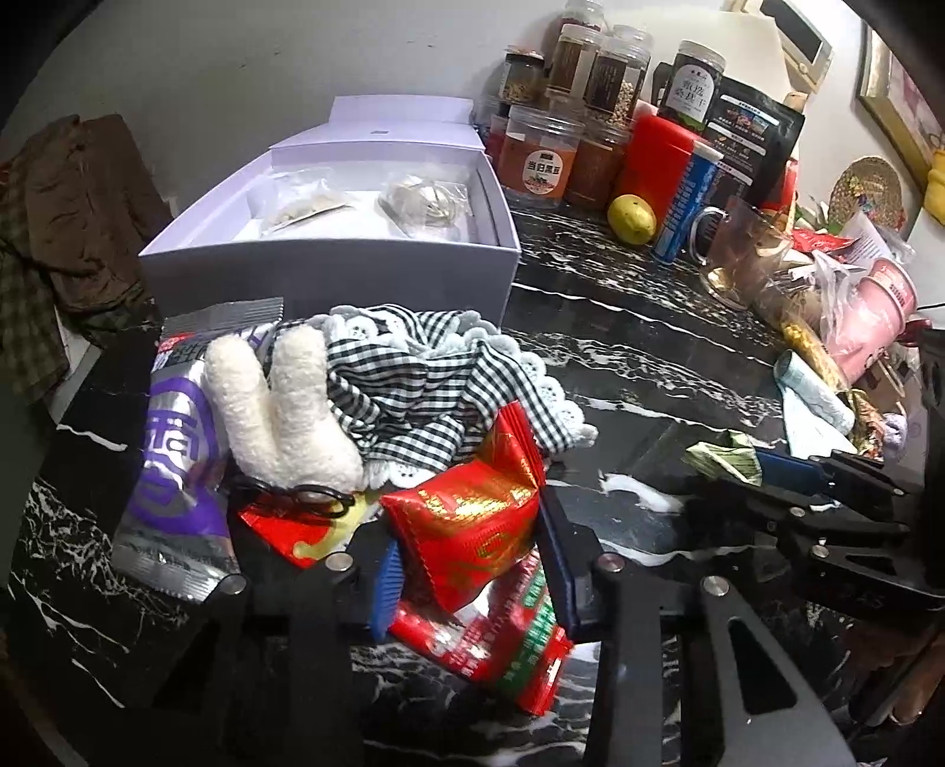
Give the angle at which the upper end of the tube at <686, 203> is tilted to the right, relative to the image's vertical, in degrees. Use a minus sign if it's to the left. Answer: 24
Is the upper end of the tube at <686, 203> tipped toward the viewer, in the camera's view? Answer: Yes
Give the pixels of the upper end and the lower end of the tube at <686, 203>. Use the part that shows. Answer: <710, 147> and <659, 260>
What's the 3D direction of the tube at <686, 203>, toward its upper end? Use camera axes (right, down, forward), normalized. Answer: (0.17, -0.66, -0.74)
